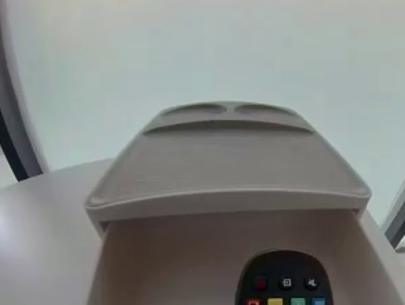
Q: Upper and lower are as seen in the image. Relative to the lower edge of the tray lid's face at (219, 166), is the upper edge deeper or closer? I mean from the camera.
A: Deeper
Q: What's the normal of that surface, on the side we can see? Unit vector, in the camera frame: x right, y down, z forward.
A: x=-0.09, y=-0.90, z=-0.43
